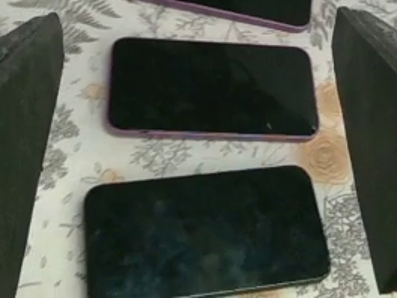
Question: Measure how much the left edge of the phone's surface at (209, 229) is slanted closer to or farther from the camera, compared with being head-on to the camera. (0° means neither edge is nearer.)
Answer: closer to the camera by 10°

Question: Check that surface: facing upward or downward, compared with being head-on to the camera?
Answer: upward

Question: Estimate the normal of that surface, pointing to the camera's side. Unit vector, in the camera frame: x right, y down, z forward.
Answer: (0.15, -0.32, -0.94)

